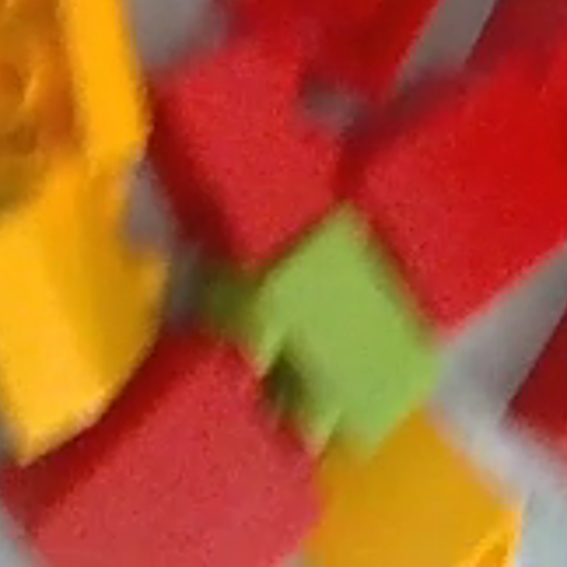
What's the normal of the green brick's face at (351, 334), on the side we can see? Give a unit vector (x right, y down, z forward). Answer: [0.38, 0.12, -0.92]
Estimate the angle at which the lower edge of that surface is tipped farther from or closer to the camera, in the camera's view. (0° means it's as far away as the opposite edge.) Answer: farther by 9°
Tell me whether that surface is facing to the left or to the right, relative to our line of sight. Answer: right
